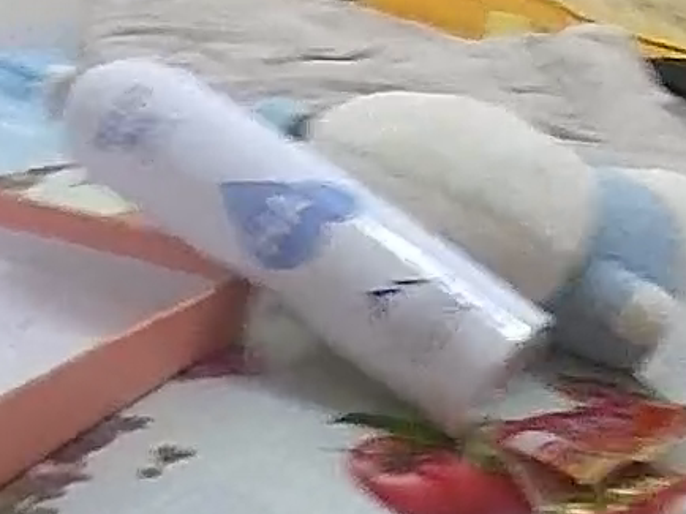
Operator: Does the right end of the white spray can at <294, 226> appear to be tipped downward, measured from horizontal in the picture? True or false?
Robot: true
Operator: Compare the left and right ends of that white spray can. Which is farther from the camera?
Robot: the left end
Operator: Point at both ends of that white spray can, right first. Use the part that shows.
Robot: <506, 385> and <71, 83>
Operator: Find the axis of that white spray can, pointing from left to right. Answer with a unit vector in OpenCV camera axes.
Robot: x=0.76, y=0.57, z=-0.30
